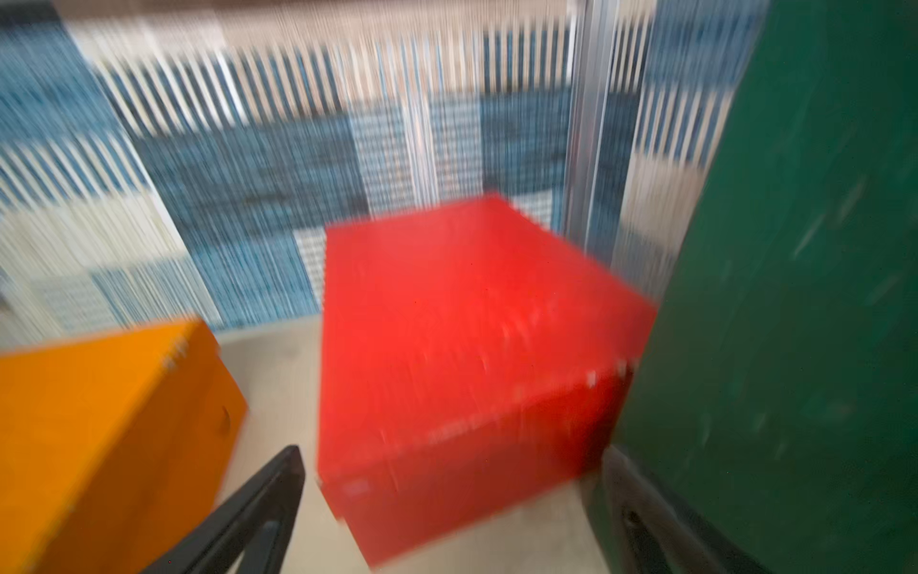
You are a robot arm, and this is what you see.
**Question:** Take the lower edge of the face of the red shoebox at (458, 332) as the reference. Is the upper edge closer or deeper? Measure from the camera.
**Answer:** deeper

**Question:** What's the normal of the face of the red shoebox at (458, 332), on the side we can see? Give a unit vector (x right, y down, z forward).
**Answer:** [-0.07, -0.84, -0.54]

